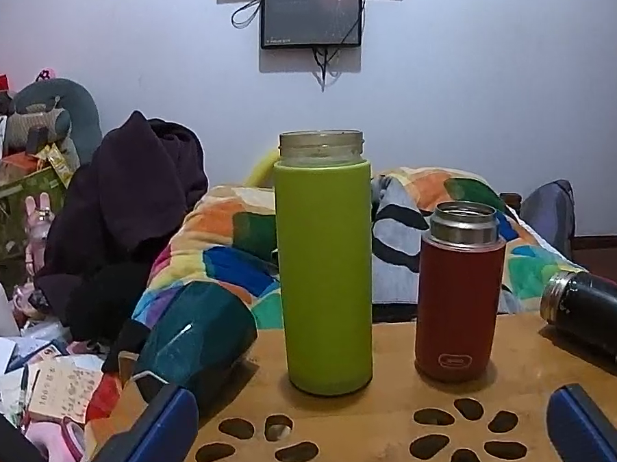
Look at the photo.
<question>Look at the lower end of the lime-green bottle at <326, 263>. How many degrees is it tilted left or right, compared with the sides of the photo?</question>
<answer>2° right.</answer>
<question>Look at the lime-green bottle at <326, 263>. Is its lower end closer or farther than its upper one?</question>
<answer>Farther.</answer>
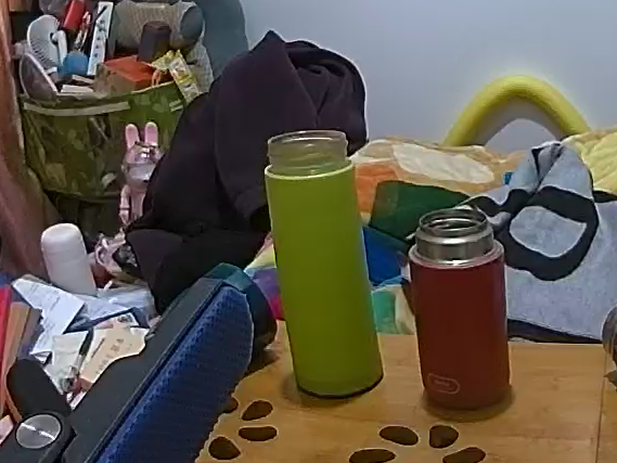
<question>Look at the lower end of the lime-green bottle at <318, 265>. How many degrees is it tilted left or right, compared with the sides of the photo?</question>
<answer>7° right.</answer>
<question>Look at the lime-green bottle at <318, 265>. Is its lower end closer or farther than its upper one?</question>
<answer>Farther.</answer>
